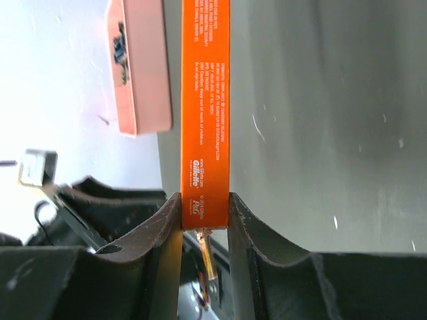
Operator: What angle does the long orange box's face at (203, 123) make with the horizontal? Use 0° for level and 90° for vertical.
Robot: 65°
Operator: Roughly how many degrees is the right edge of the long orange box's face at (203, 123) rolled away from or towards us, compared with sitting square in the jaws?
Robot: 2° away
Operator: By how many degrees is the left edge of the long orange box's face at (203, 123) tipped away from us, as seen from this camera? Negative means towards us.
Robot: 0
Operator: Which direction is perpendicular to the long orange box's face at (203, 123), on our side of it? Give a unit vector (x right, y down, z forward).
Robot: (0.05, -0.01, -1.00)
